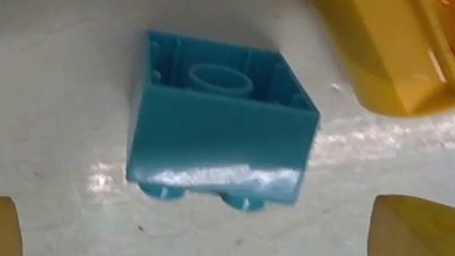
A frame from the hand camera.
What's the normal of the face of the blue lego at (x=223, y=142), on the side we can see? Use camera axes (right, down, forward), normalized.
x=0.12, y=0.44, z=-0.89

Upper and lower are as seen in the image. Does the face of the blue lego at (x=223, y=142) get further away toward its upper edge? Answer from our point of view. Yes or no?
No

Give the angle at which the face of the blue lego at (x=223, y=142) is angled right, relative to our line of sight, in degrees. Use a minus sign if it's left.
8

